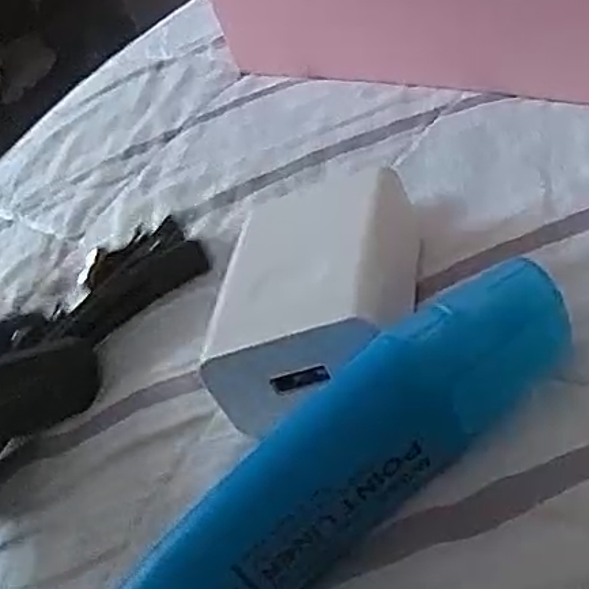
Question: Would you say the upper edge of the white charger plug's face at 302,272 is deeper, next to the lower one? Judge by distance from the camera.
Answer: Yep

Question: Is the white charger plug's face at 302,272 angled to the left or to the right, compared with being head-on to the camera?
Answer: Left

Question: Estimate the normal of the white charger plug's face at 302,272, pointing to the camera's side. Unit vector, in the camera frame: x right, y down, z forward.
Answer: [-0.44, -0.71, -0.55]

